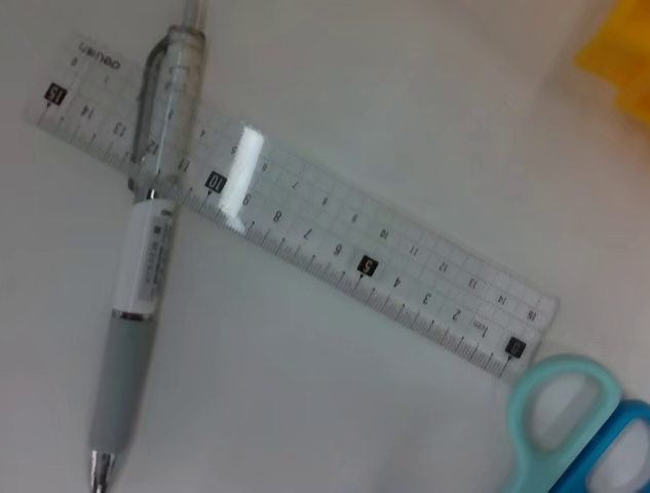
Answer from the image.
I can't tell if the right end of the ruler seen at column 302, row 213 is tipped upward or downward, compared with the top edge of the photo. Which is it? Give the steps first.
Ends: right column 538, row 349; left column 47, row 67
Result: down
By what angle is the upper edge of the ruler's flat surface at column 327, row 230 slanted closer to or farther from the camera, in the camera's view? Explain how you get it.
Normal (right, down, forward): [-0.03, -0.03, -1.00]
Result: farther by 3°
